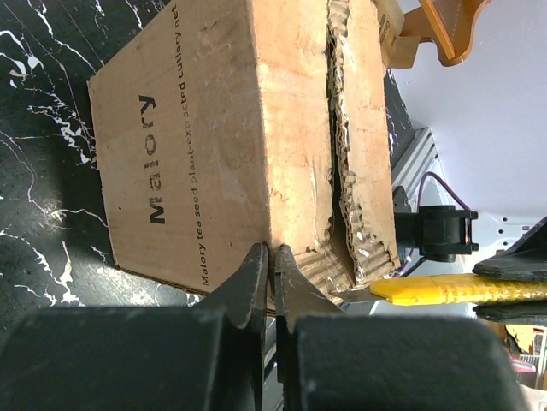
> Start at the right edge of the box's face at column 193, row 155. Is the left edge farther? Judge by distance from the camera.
yes
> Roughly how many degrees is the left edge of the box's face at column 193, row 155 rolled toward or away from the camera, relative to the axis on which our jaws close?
away by 46 degrees
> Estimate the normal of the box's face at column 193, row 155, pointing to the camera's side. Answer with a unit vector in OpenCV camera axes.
(-0.72, 0.13, -0.68)
